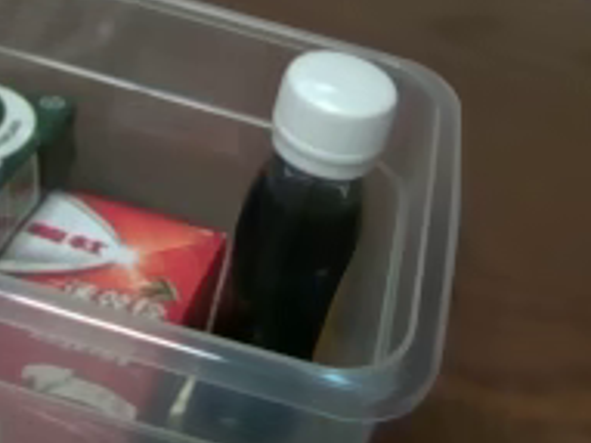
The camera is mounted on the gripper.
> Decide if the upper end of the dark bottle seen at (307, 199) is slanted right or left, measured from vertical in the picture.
right
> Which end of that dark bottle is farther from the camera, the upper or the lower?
the lower end
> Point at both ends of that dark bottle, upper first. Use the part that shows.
(352, 56) and (261, 348)
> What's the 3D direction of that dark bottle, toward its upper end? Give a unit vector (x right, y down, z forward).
(0.26, -0.81, -0.52)
